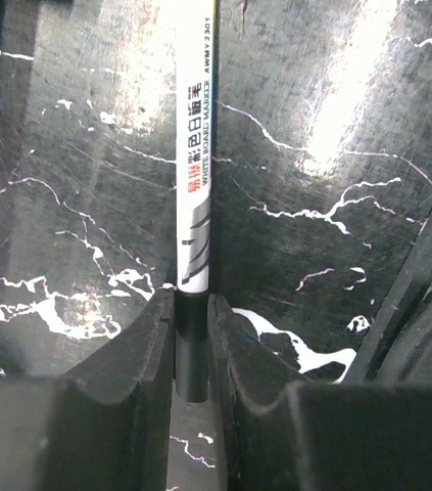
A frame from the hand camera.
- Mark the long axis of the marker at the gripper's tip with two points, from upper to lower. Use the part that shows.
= (195, 0) and (191, 401)
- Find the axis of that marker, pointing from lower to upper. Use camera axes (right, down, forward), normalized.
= [0.03, -0.94, -0.33]
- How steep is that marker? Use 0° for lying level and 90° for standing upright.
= 0 deg
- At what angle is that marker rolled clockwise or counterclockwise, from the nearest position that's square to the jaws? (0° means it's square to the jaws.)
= 1 deg clockwise
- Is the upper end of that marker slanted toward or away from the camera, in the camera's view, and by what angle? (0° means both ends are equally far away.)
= 18 deg toward the camera
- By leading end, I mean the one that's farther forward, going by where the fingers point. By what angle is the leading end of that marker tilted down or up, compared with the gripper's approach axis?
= 60 deg up
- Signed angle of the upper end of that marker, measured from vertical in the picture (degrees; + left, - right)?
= -1
